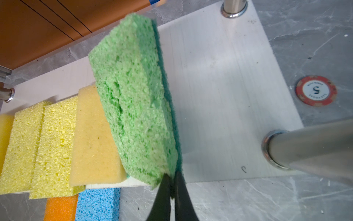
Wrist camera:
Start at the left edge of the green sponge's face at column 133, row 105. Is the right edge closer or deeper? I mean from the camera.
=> closer
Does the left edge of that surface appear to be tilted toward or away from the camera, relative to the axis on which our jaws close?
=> away
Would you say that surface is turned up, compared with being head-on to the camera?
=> no
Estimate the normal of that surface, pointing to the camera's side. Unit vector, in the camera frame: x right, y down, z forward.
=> [-0.54, 0.29, -0.79]
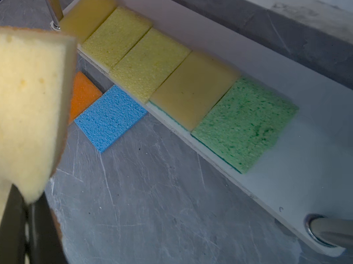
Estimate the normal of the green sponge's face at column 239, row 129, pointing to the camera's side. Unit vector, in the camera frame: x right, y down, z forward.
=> [0.21, -0.24, -0.95]
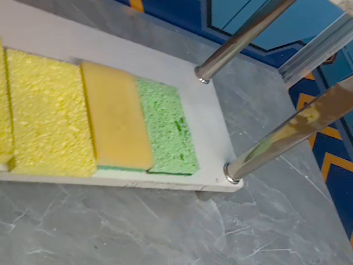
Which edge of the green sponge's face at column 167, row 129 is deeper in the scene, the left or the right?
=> right
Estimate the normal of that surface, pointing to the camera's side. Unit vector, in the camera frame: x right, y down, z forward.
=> [0.62, -0.48, -0.62]
